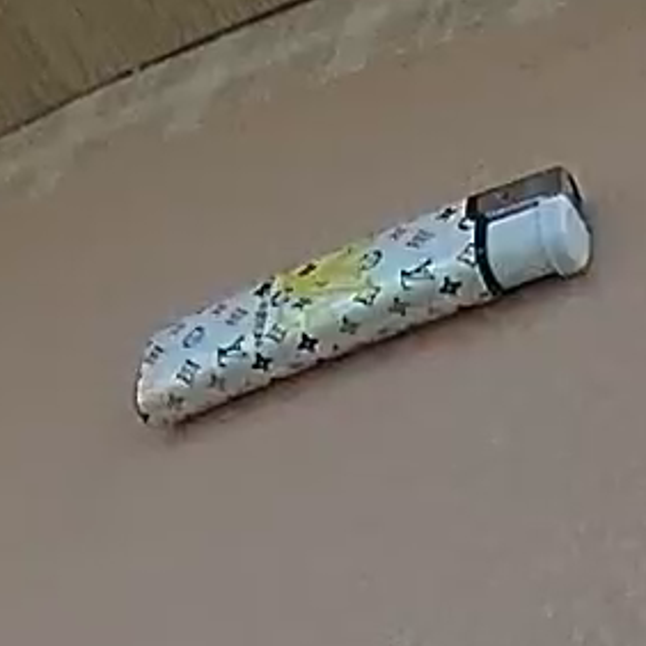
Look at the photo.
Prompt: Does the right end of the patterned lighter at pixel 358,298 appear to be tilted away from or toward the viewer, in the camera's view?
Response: Toward.

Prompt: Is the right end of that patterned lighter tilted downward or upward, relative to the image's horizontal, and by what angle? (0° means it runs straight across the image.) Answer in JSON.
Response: {"direction": "up", "degrees": 23}

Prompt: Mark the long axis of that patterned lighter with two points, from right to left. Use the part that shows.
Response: 589,208 and 133,403

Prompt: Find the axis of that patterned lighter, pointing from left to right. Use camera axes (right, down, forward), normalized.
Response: x=0.83, y=-0.37, z=-0.41

